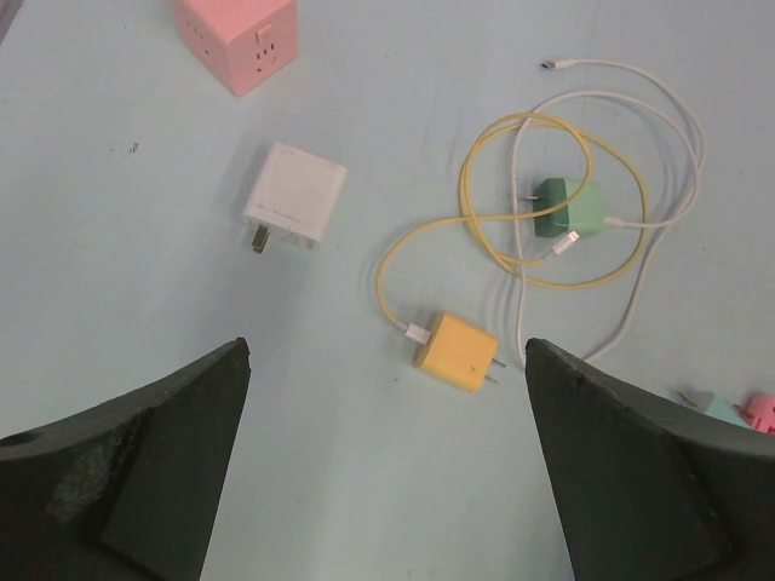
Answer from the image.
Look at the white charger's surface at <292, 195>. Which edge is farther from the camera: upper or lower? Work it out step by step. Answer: Normal (right, down, forward): [0.18, -0.20, -0.96]
Result: Upper
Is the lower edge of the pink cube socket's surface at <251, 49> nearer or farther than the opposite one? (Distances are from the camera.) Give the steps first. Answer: Normal (right, down, forward): [0.67, 0.74, -0.02]
Result: Farther
